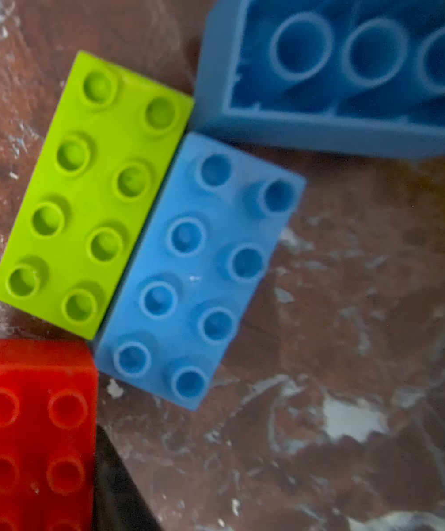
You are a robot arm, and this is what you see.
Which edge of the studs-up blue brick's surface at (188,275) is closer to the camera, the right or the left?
Left.
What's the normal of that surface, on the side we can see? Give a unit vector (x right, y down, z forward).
x=0.49, y=0.12, z=-0.86
